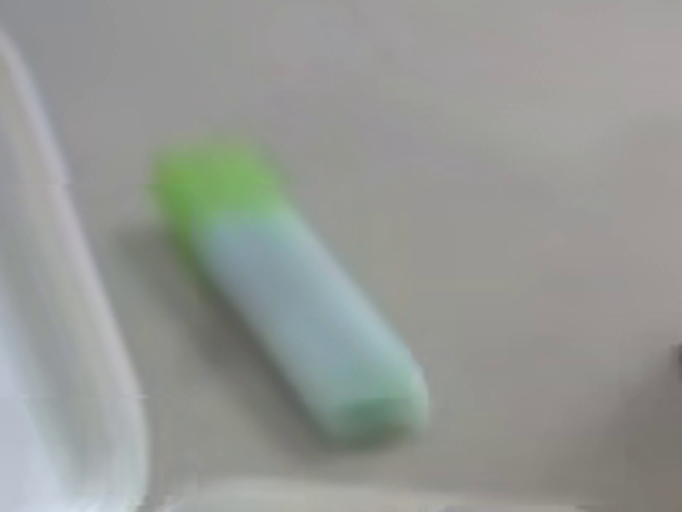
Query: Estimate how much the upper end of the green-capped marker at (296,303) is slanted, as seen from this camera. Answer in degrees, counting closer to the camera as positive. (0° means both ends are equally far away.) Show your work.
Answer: Ends: upper (176,147); lower (401,440)
Axis, lower to upper (right, down, forward): (-0.37, -0.51, 0.78)
Result: -51
